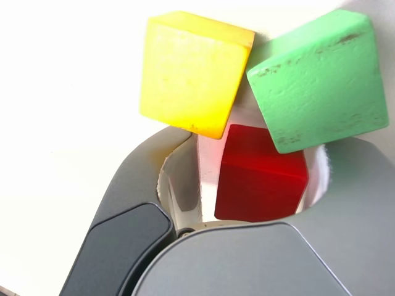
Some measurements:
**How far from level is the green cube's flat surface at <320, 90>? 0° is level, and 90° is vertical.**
3°

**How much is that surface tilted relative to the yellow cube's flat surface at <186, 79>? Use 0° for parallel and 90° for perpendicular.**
1°

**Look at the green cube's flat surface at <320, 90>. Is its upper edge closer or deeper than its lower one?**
Closer

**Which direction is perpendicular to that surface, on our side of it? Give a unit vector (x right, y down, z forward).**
(-0.24, 0.51, -0.83)

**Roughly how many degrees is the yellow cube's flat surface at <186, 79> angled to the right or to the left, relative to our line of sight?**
To the left by 17°

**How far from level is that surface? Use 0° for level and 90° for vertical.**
2°

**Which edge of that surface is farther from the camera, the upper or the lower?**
The lower edge

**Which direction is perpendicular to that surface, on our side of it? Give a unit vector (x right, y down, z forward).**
(-0.25, 0.51, -0.82)

